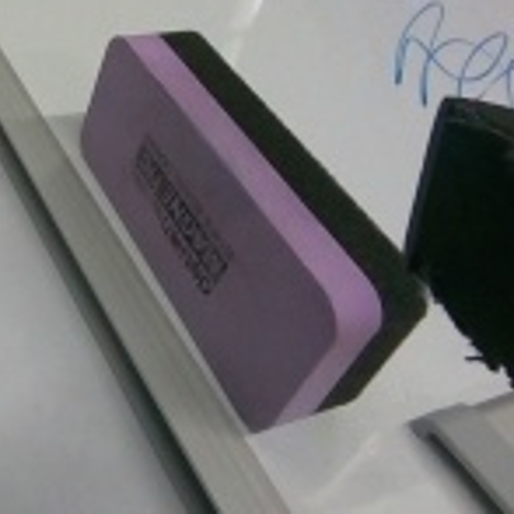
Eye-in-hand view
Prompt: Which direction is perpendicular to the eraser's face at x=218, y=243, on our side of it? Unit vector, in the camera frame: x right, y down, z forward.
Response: x=-0.76, y=0.16, z=-0.64

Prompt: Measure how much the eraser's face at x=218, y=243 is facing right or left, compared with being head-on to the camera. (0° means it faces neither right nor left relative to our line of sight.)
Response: 52° left

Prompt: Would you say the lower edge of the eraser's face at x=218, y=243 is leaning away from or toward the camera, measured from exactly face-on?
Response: away

